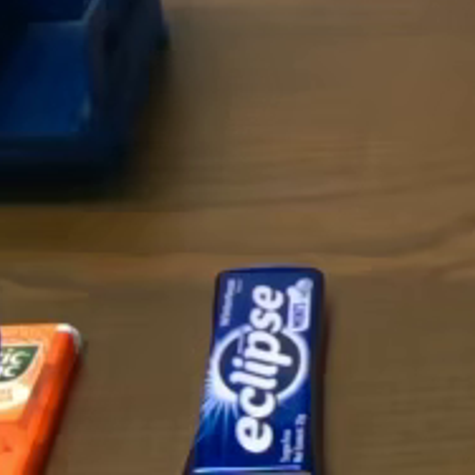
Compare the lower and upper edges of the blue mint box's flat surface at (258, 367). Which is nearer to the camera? Lower.
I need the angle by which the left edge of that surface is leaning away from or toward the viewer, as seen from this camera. 6 degrees away.
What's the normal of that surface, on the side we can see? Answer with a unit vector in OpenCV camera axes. (-0.09, -0.71, -0.70)
